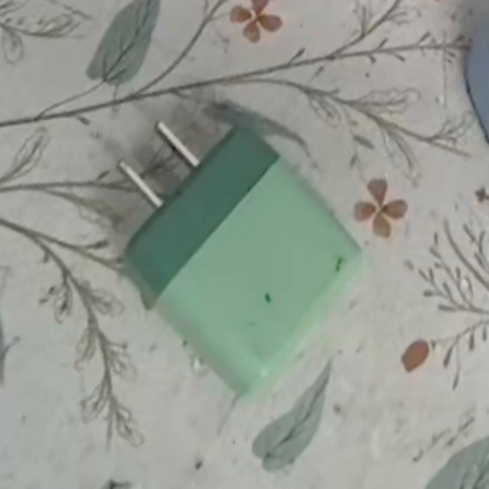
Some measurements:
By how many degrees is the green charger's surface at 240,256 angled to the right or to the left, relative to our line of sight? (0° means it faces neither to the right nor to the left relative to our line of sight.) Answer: to the right by 8°
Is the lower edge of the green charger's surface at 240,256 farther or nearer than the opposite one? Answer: nearer
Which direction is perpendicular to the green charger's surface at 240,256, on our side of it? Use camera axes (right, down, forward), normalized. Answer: x=0.14, y=-0.15, z=-0.98
